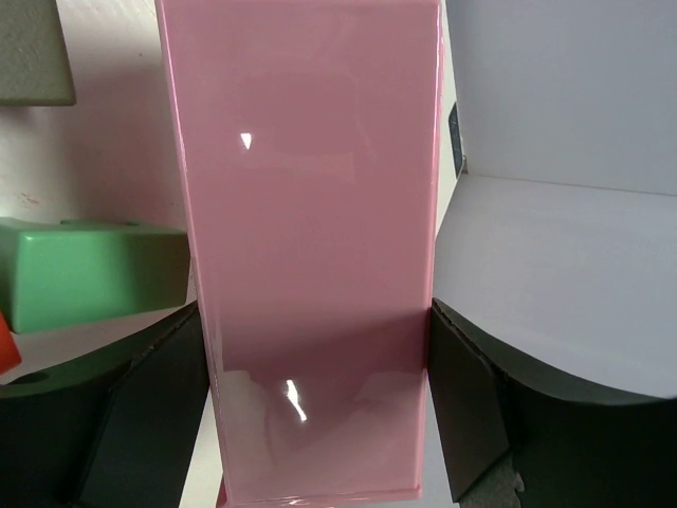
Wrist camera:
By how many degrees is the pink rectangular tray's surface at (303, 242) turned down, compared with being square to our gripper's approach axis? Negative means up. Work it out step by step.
Normal (right, down, forward): x=0.09, y=0.33, z=-0.94
Fingers: x=0.01, y=-0.77, z=0.64
Result: -31

